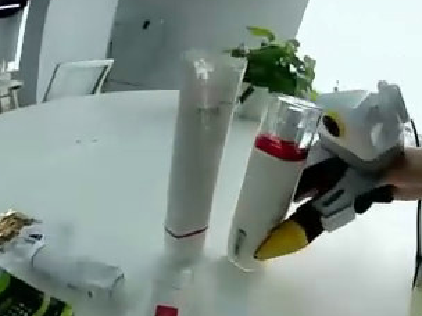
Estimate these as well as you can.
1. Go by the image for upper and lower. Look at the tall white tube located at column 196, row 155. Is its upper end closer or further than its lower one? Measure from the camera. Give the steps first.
Ends: upper column 214, row 52; lower column 185, row 261
Axis, lower to upper (right, down, forward): [0.13, -0.94, -0.31]
Result: Closer
